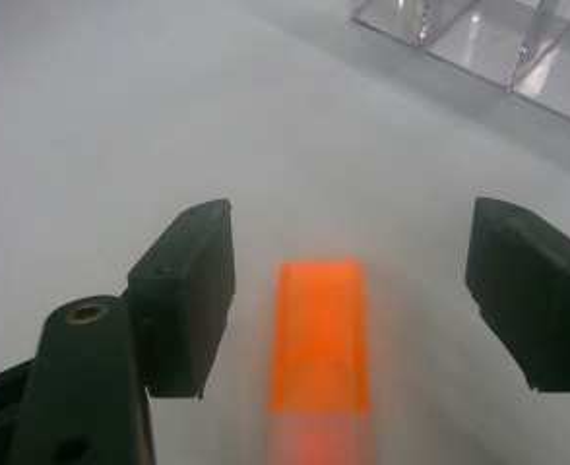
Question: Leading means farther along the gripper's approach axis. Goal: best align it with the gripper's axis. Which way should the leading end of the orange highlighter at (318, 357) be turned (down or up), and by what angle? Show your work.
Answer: Ends: upper (320, 262); lower (317, 464)
Axis, lower to upper (right, down, forward): (0.05, -0.88, 0.47)
Fingers: (0.08, -0.31, 0.95)
Result: turn it down by 44°

